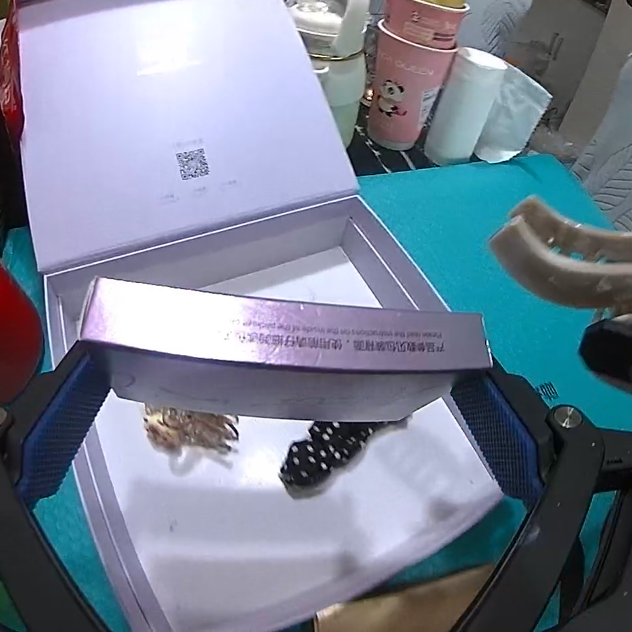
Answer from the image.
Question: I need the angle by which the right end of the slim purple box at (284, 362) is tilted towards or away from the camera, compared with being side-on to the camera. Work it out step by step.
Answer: Ends: right (490, 364); left (79, 334)
Axis, left to right (right, down, forward): [0.96, 0.09, 0.26]
Result: Away from the camera by 14 deg

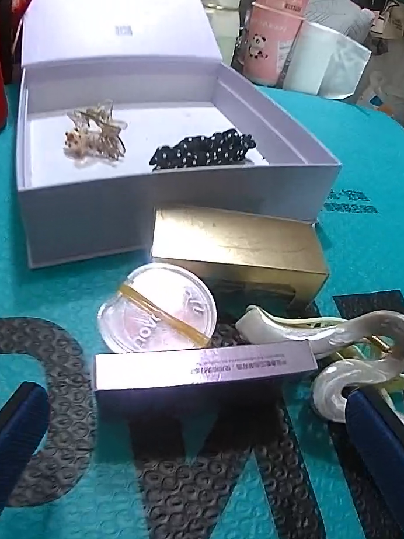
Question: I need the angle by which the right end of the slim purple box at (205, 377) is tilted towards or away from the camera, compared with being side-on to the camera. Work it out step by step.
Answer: Ends: right (316, 358); left (93, 389)
Axis, left to right (right, down, forward): [0.97, -0.06, 0.25]
Result: Away from the camera by 15 deg

